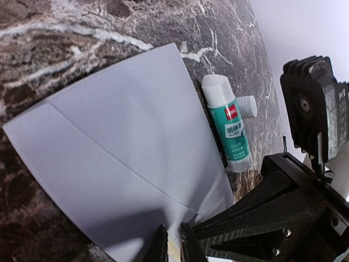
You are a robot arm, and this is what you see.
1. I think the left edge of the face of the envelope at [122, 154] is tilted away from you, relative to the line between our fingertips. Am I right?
no
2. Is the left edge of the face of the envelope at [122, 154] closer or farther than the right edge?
closer
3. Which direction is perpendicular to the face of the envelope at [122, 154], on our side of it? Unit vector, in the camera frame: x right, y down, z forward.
[0.77, -0.08, -0.64]
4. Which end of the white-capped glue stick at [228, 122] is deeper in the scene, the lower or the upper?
the lower end
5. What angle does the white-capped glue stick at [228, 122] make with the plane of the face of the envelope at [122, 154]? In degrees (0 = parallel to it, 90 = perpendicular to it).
0°
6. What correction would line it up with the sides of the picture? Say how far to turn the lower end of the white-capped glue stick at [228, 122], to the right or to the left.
turn it 17° to the left
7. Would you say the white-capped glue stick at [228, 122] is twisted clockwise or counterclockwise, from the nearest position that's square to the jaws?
counterclockwise
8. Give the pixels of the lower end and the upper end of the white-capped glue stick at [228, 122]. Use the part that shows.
[241, 171] and [211, 73]
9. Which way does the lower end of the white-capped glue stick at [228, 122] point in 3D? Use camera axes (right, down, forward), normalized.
[0.38, 0.85, 0.37]
